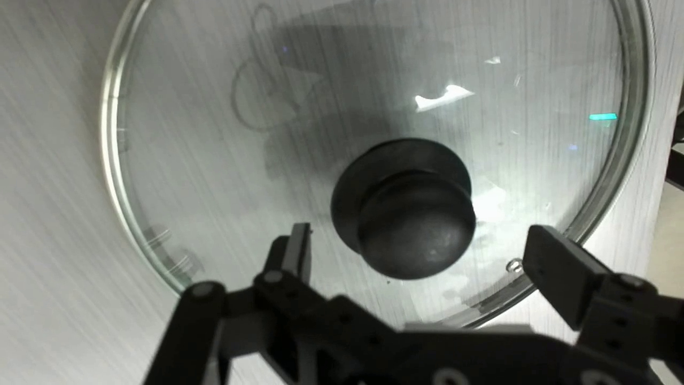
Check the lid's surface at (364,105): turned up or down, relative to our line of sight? down
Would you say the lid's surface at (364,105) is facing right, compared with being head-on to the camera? yes
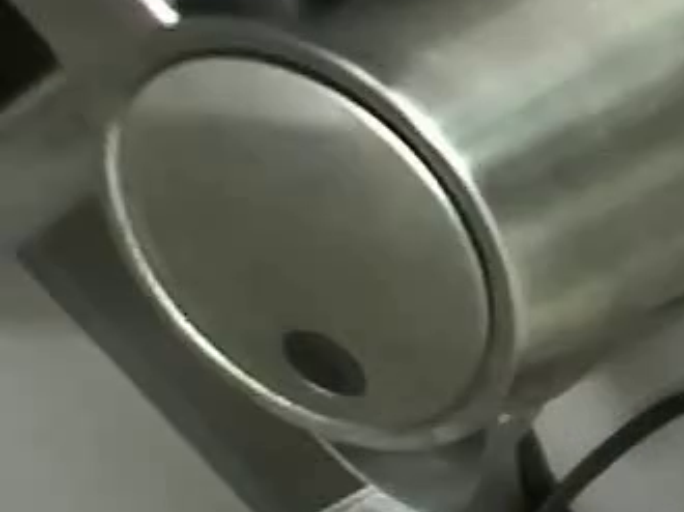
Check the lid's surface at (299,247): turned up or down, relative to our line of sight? down
